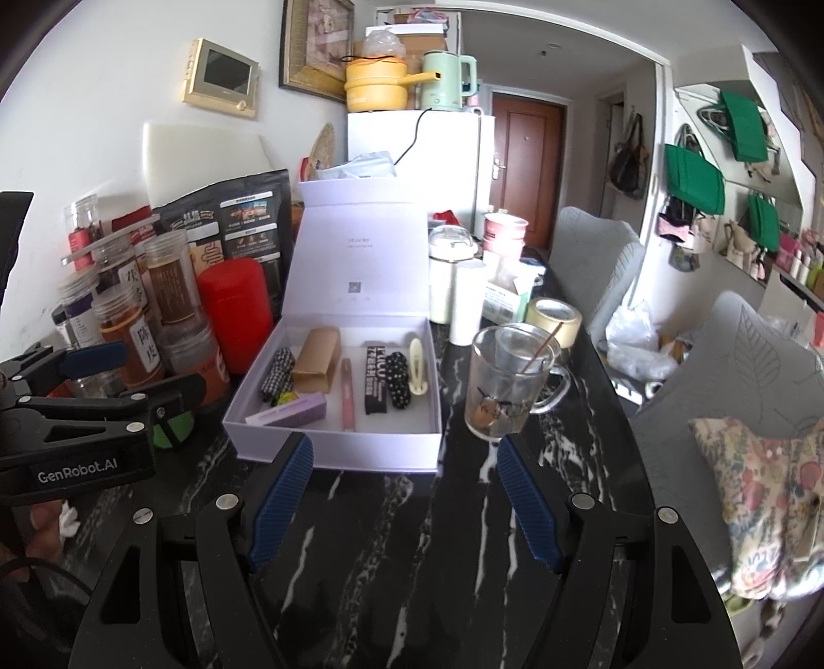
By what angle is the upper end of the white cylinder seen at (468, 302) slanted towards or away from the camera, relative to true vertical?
0°
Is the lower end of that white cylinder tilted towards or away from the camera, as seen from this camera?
Away
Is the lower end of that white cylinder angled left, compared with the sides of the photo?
Yes
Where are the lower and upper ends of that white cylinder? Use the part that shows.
(461, 346) and (474, 258)
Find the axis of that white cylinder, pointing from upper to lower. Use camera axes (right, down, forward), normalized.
[-0.05, 0.85, 0.52]
